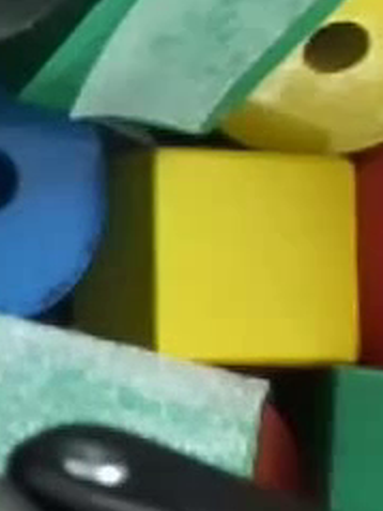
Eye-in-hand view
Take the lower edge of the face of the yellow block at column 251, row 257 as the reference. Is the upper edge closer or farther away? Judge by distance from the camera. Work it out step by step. Normal (right, down, forward): (0.62, -0.12, -0.78)
Result: Farther away
